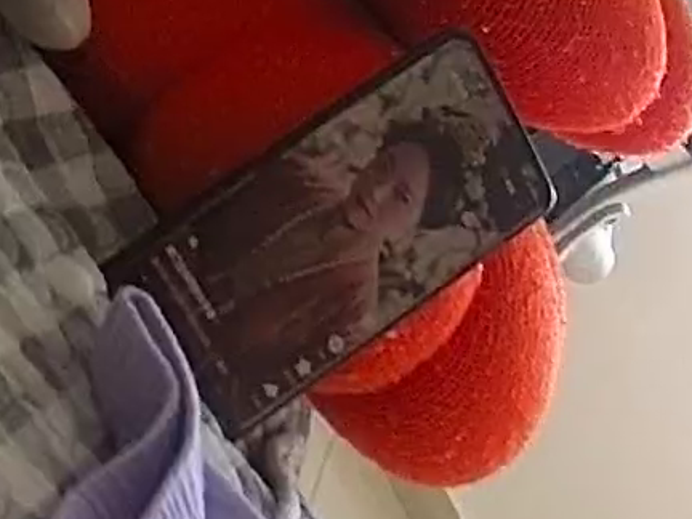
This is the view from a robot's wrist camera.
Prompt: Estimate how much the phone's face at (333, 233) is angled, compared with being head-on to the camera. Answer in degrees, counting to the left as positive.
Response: -26

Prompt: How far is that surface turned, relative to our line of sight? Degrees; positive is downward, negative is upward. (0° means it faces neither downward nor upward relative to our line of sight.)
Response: 7

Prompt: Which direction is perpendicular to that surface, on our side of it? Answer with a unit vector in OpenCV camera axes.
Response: [0.44, 0.12, -0.89]

